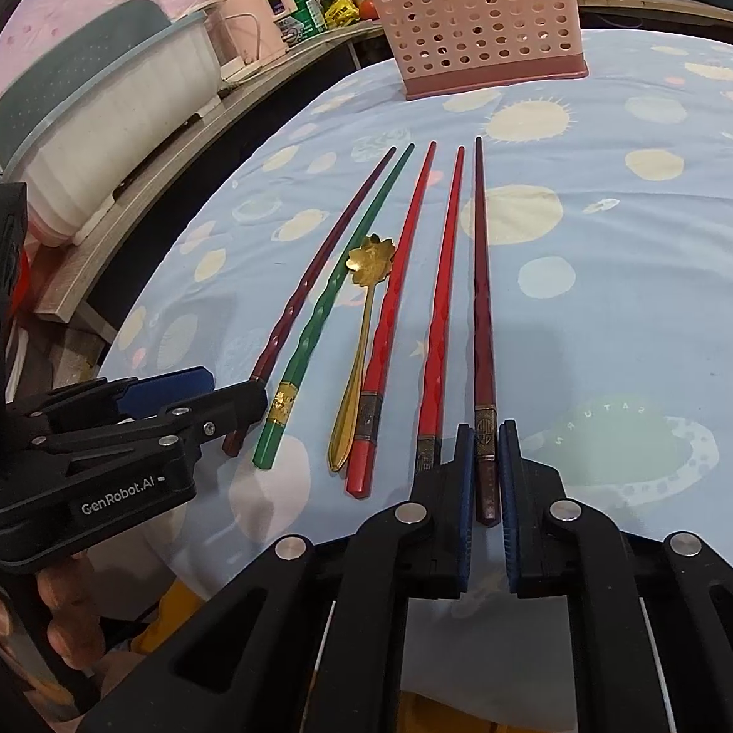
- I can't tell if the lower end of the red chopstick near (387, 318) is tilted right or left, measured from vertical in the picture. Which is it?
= left
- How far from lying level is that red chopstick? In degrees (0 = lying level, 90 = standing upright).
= 1 deg
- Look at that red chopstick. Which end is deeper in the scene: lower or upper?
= upper
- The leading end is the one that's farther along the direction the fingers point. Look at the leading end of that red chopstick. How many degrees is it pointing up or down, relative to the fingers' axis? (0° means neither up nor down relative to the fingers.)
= up by 41 deg
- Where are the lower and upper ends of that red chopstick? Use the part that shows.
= (356, 498) and (434, 141)
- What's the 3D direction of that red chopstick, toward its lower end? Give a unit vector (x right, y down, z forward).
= [-0.19, 0.86, -0.48]
